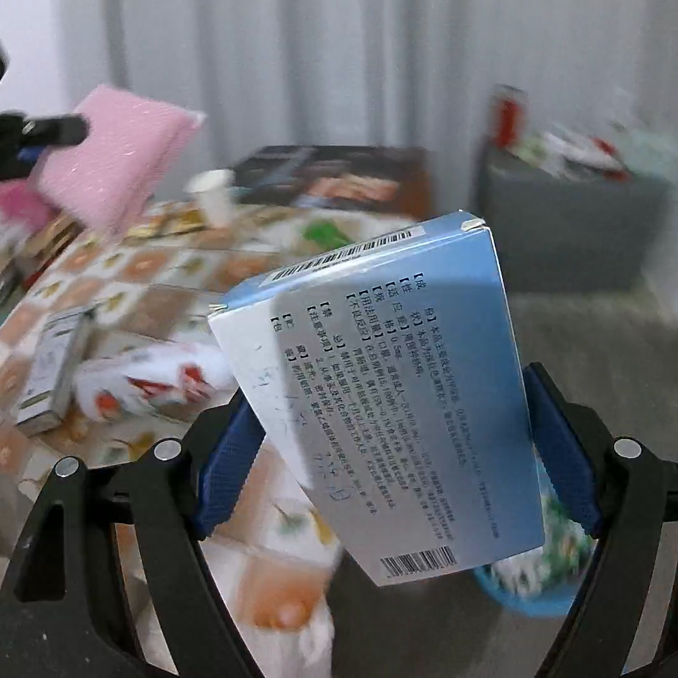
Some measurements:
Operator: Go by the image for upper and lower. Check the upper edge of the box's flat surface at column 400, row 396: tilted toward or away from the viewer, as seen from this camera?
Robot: Toward
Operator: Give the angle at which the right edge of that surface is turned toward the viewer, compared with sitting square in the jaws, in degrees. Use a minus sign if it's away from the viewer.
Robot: -3
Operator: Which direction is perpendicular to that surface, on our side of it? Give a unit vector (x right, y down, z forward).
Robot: x=-0.10, y=0.40, z=-0.91
